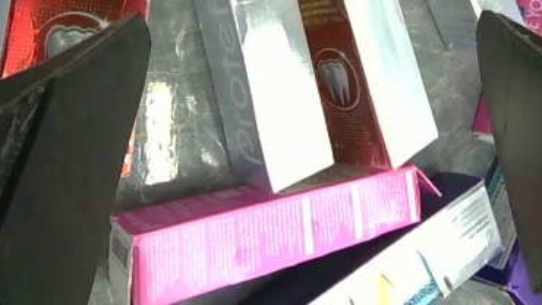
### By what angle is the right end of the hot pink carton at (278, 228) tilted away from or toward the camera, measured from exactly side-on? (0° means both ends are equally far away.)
28 degrees away from the camera

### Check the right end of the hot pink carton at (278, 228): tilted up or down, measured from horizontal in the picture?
up

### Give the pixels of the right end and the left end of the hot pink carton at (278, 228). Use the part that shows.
(436, 192) and (108, 266)

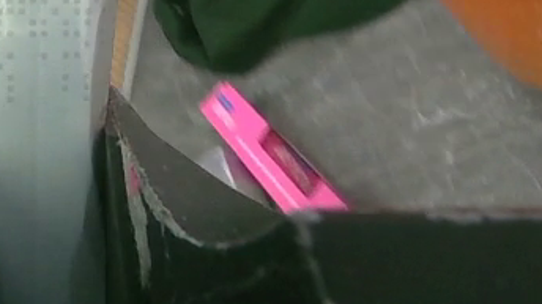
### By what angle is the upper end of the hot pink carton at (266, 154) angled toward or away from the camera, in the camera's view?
37 degrees away from the camera

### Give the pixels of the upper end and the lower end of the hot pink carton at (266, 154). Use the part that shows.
(209, 91) and (329, 222)

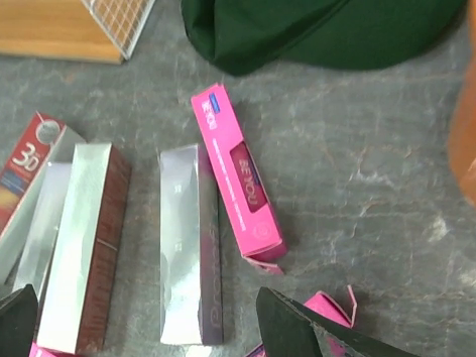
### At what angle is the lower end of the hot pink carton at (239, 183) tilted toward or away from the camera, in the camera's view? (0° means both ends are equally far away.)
26 degrees toward the camera

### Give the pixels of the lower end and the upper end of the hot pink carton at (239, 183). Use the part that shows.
(272, 275) and (205, 89)

